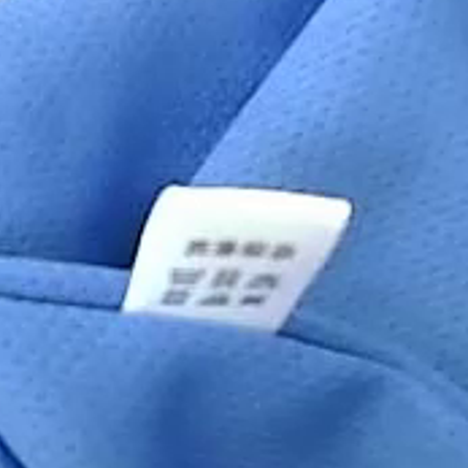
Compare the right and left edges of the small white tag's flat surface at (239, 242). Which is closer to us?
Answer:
the left edge
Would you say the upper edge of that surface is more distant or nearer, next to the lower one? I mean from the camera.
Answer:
nearer
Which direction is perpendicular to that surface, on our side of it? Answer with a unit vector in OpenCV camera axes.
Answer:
[0.10, 0.79, -0.60]
